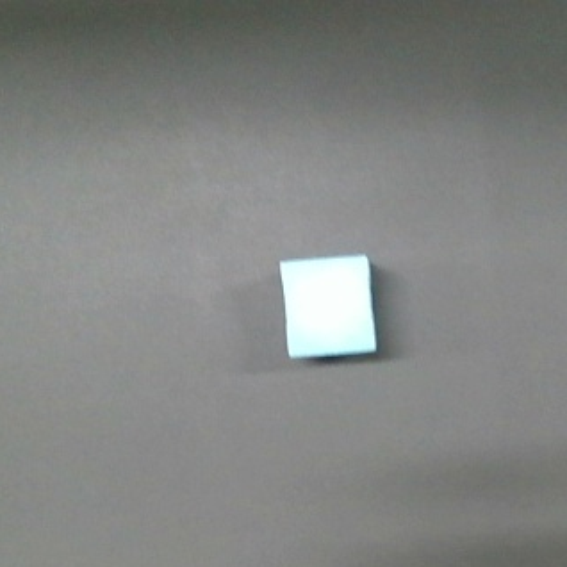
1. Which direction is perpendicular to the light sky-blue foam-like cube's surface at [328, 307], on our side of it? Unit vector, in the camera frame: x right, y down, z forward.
(-0.13, -0.01, -0.99)
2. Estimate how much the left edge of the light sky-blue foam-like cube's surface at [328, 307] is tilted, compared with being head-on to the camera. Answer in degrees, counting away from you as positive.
4
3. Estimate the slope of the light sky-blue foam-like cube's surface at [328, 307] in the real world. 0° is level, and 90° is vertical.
2°
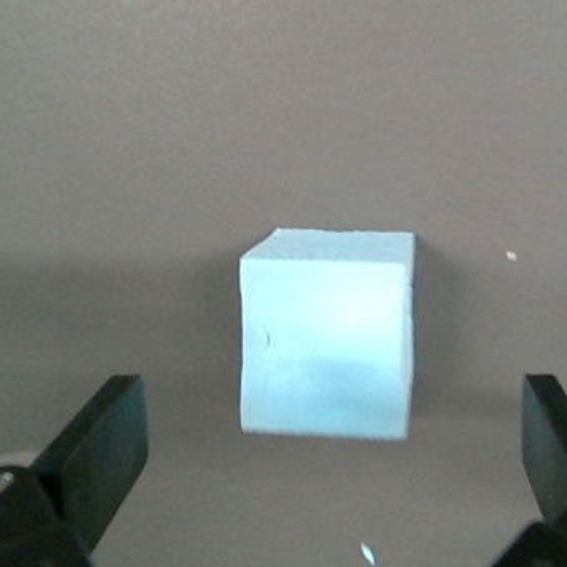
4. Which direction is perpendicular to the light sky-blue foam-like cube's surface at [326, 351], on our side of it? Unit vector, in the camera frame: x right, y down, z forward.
(-0.22, 0.24, -0.95)
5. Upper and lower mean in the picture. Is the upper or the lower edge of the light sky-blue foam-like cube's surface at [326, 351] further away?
lower
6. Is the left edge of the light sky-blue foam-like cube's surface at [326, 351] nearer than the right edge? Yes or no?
no
